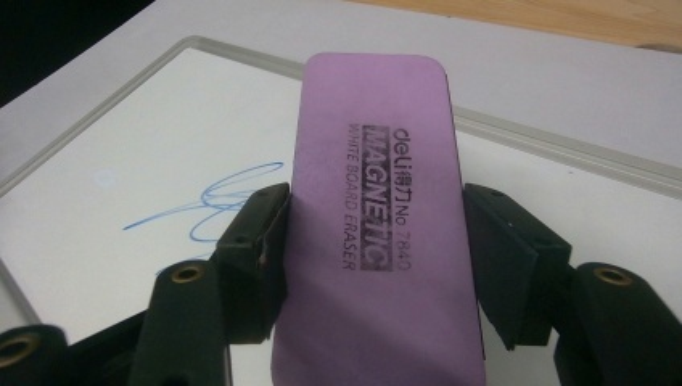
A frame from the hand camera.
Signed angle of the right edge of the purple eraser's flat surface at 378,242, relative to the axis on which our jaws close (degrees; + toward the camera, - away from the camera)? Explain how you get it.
Normal (right, down, forward): [-0.03, -0.42, -0.91]
Line between the fingertips: [1.00, 0.01, 0.01]
Result: 2

